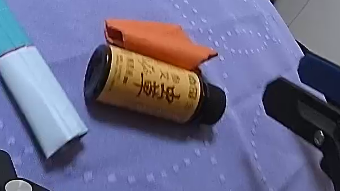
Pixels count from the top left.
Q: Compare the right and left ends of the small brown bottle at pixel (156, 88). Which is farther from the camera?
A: Right.
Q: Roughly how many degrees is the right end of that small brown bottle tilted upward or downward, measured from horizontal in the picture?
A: 18 degrees down.
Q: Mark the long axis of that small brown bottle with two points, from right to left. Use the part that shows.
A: (224, 110) and (87, 67)
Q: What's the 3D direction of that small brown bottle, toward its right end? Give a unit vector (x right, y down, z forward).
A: x=0.82, y=0.25, z=0.52
